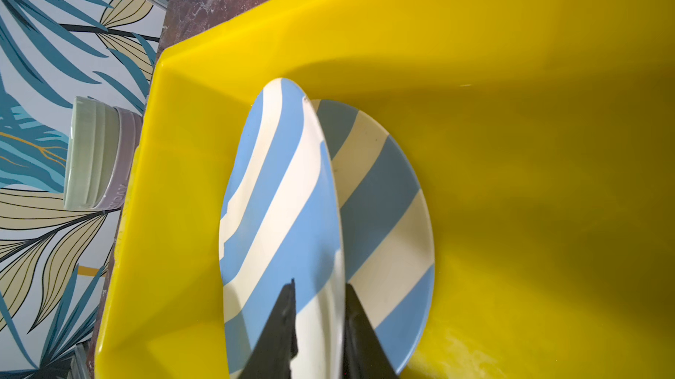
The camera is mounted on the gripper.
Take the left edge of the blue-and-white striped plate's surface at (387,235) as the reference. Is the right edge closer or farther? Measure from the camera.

Closer

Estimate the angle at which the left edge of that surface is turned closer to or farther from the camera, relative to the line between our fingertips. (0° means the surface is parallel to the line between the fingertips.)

Farther from the camera by 43°

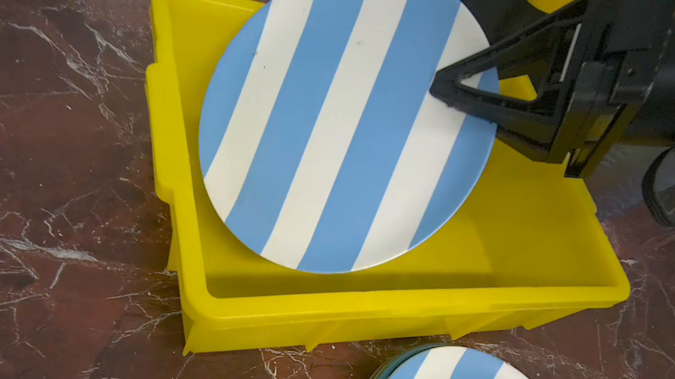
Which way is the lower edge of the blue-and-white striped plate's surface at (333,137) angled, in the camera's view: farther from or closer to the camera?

Closer to the camera

